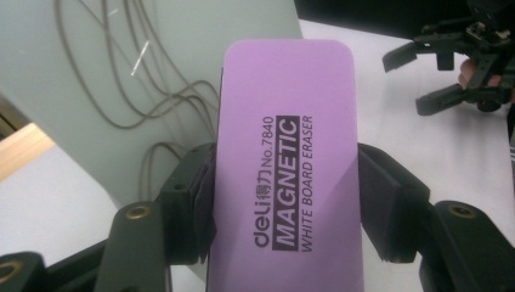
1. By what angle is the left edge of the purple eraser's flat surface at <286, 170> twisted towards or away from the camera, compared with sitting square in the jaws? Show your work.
Normal (right, down, forward): (-0.02, -0.17, -0.99)
Line between the fingertips: (1.00, 0.00, 0.00)
Result: 1° away from the camera
